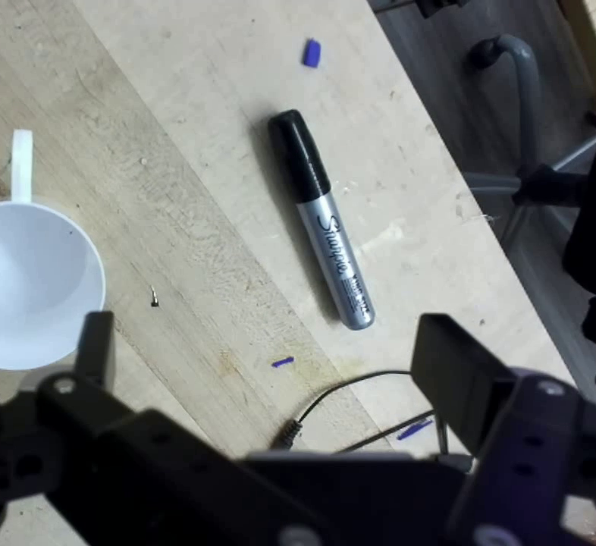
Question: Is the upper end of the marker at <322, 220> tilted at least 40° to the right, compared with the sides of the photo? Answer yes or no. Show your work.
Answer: Ends: upper <285, 111>; lower <360, 329>
Result: No.

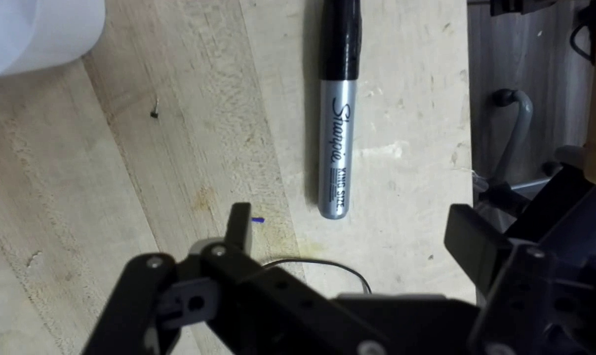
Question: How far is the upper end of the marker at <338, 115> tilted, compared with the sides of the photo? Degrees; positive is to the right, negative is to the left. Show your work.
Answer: Ends: upper <345, 0>; lower <331, 219>
Result: 4

